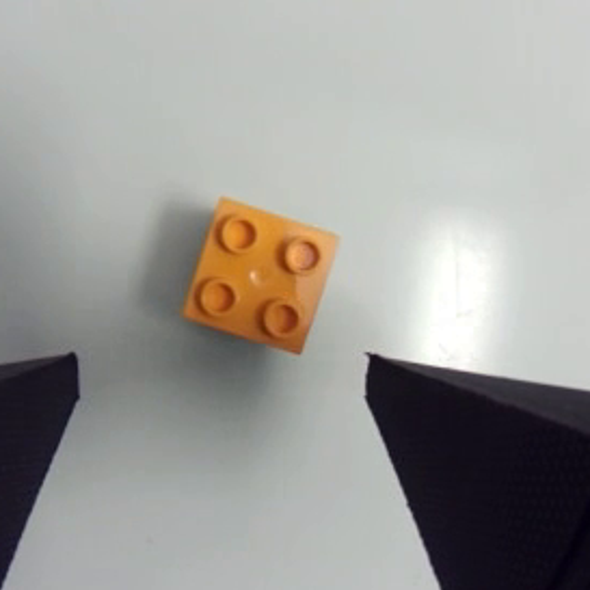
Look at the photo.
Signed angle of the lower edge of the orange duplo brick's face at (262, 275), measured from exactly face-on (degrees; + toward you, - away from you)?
-2
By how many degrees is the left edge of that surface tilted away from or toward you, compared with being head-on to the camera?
toward me by 2 deg
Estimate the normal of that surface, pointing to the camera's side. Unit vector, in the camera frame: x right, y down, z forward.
[0.09, 0.07, -0.99]
